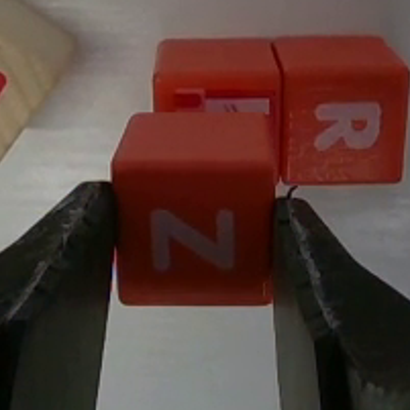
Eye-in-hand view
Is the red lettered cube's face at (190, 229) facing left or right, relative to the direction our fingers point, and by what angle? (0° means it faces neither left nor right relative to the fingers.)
6° right.
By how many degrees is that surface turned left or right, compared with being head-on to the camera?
2° right.
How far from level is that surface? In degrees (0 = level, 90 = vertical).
3°.
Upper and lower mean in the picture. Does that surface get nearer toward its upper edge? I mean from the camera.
Yes.
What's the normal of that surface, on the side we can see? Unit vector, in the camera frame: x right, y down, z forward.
(0.05, 0.42, -0.91)
